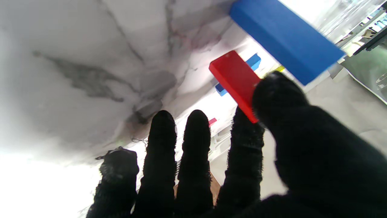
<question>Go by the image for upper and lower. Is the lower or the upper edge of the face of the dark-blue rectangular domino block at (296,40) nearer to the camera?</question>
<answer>lower</answer>
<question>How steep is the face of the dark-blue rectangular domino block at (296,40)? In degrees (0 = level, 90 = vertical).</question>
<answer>87°</answer>
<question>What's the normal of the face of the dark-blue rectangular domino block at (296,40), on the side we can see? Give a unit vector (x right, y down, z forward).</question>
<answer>x=0.05, y=-0.30, z=-0.95</answer>
